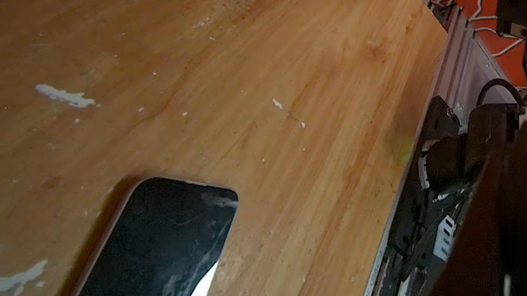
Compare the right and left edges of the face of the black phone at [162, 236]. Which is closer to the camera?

The left edge.

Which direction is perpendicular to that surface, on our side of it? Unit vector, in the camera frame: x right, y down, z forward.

[0.50, -0.10, -0.86]

